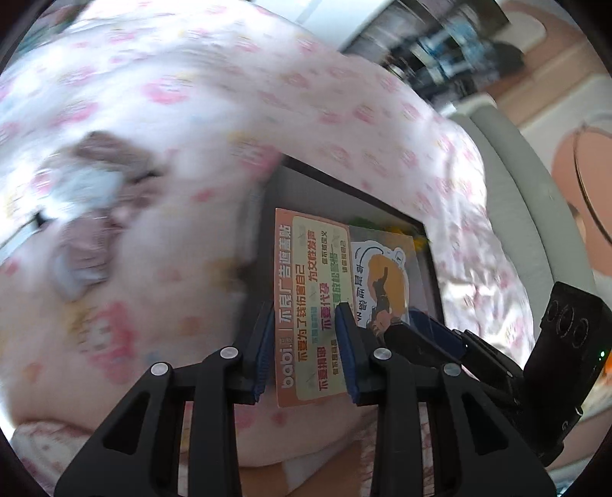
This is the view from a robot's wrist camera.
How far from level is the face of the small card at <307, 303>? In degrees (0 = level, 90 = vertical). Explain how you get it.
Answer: Normal (right, down, forward): x=0.39, y=-0.33, z=-0.86
Up: x=0.51, y=-0.36, z=-0.78
Result: 9 degrees
